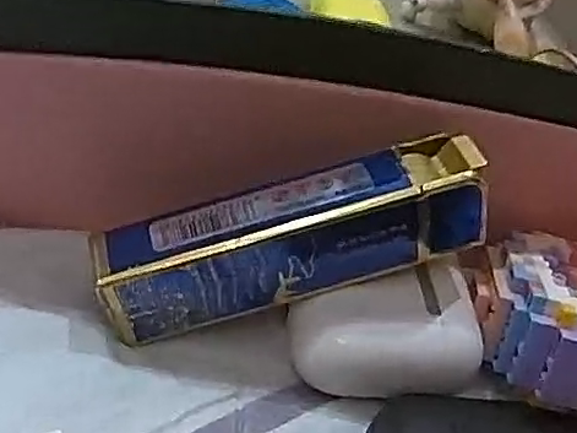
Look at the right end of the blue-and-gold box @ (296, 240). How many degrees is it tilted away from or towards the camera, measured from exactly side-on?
8° away
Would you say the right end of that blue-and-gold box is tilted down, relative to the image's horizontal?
nope
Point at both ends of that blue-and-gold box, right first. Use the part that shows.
(491, 177) and (99, 304)
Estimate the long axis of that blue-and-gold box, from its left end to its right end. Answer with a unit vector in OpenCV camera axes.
x=0.94, y=-0.31, z=0.12
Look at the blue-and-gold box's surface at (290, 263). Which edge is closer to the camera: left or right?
left
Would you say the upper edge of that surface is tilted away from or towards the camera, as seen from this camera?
towards
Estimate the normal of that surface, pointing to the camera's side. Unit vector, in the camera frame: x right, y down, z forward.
x=0.27, y=0.57, z=-0.78
